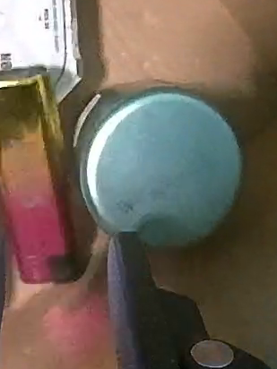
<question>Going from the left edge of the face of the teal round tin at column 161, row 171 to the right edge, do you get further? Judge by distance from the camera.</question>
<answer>Yes</answer>
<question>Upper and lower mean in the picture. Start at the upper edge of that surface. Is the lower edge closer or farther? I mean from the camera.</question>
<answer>Farther</answer>
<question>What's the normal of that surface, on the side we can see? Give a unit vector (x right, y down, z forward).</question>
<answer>x=0.13, y=0.18, z=-0.97</answer>
